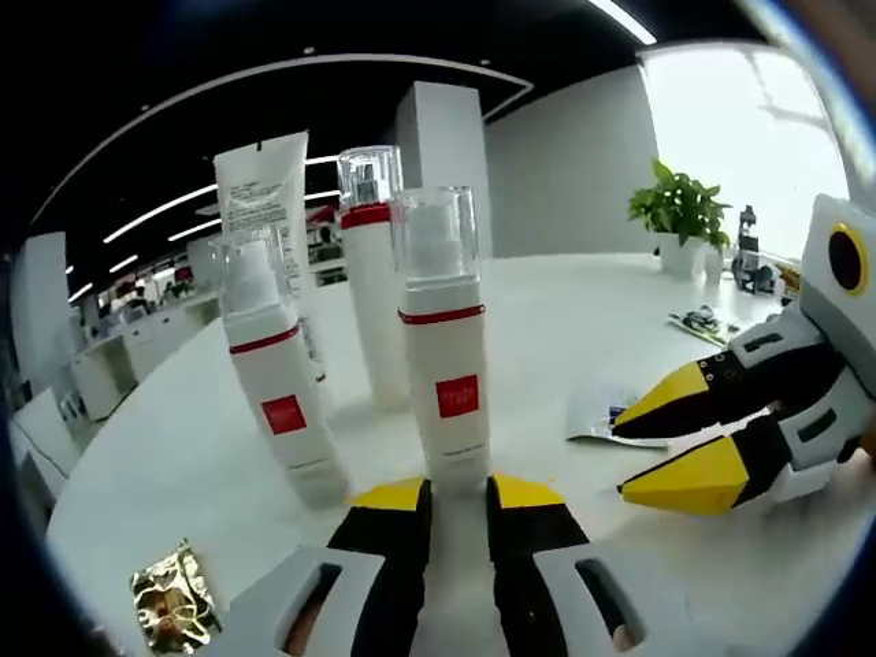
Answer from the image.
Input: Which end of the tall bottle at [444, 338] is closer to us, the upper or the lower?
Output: Upper
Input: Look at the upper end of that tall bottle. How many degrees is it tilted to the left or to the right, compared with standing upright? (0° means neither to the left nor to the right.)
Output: 0 degrees
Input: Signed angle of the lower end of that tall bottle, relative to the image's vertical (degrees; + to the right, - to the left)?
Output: 6
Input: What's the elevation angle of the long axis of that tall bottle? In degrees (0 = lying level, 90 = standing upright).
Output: 85 degrees
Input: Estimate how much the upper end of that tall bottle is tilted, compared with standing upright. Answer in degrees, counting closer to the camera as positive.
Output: -5
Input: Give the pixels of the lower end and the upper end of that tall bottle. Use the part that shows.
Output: [460, 489] and [429, 188]
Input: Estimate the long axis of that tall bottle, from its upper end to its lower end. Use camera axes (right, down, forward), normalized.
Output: (0.10, 0.97, 0.23)
